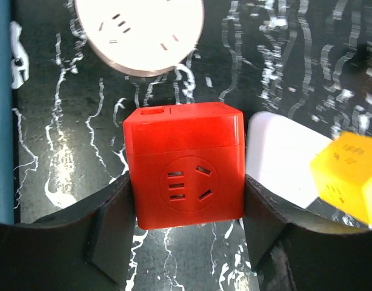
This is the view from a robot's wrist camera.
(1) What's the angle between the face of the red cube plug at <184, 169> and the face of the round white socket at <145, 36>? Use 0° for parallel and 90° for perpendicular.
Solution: 14°.
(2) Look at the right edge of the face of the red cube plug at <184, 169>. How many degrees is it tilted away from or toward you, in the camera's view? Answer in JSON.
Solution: {"direction": "away", "degrees": 4}
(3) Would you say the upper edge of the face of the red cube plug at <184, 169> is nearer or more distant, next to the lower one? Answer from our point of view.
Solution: Nearer.
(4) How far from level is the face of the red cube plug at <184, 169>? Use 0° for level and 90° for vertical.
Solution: 14°.
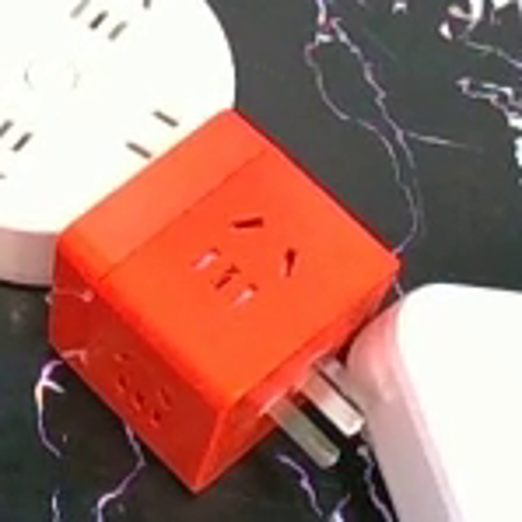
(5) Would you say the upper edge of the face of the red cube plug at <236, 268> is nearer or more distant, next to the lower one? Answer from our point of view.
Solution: More distant.
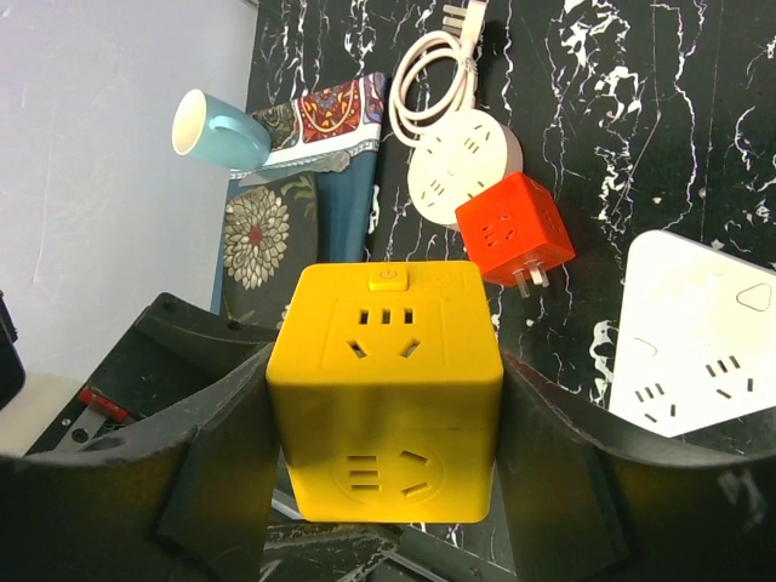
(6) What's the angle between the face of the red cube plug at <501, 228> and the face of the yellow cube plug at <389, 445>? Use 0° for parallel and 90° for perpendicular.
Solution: 53°.
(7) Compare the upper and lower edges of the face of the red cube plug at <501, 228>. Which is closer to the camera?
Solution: The lower edge.
